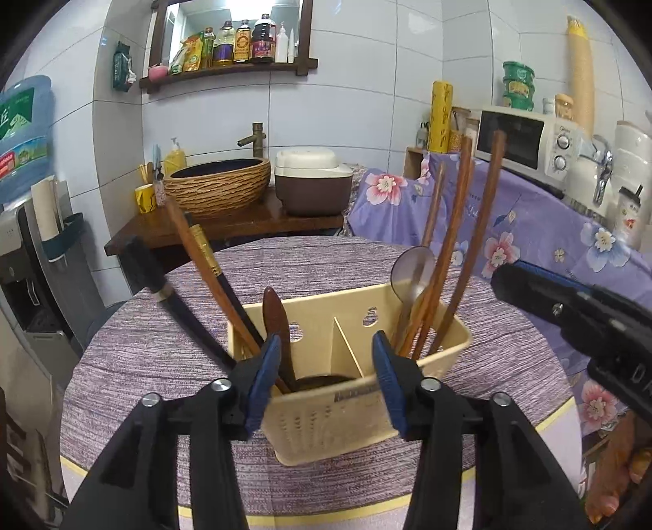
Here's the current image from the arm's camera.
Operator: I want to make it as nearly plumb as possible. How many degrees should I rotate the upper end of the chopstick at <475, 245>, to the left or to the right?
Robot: 0 degrees.
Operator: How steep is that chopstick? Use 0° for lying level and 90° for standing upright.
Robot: 76 degrees.
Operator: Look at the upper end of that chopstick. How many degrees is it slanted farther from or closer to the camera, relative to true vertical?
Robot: Farther by 14 degrees.
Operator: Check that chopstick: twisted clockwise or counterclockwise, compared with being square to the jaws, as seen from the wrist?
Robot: CW.
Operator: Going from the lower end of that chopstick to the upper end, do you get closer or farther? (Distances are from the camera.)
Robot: Closer.
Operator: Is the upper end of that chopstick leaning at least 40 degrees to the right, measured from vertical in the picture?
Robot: No.
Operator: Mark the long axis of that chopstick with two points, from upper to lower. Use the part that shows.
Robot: <500, 130> and <429, 355>
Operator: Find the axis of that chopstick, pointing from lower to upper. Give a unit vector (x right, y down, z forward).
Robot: x=0.18, y=-0.92, z=-0.35
